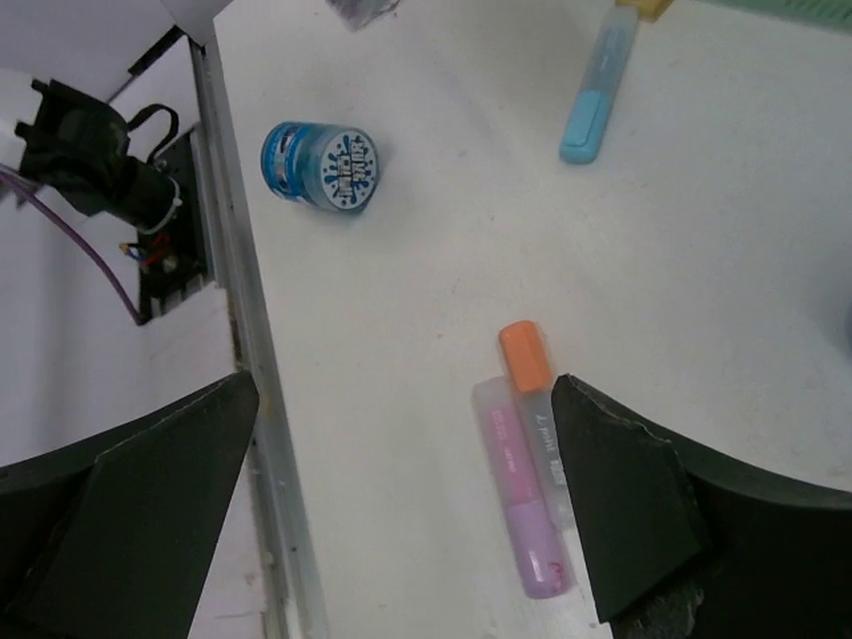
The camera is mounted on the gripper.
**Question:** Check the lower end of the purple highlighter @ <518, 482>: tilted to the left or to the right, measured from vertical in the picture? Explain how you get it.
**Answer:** Ends: lower <551, 597>; upper <487, 380>
Result: To the right.

